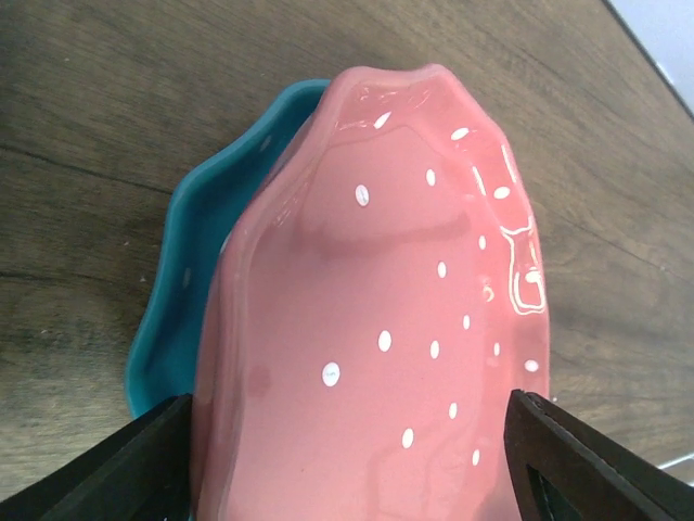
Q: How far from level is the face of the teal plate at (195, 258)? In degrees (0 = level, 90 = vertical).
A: 4 degrees
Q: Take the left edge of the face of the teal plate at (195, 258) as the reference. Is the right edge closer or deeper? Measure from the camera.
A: Deeper
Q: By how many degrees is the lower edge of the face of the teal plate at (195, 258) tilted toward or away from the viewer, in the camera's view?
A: 0 degrees
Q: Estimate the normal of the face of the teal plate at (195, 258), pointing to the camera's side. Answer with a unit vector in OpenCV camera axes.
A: (0.54, 0.00, -0.84)
